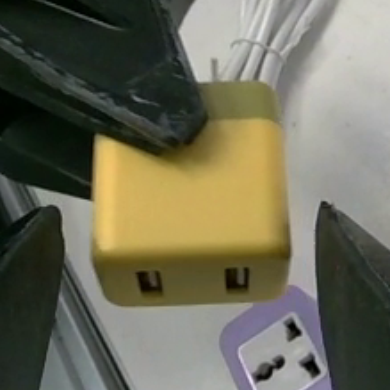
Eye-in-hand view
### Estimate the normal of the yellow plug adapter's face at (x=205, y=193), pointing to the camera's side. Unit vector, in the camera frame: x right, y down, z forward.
[-0.03, -0.42, -0.91]

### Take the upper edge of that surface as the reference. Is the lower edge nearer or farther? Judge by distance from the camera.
nearer

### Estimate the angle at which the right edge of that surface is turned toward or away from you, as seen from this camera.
toward me by 1 degree

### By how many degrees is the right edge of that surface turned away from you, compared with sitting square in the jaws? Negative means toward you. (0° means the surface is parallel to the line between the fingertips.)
0

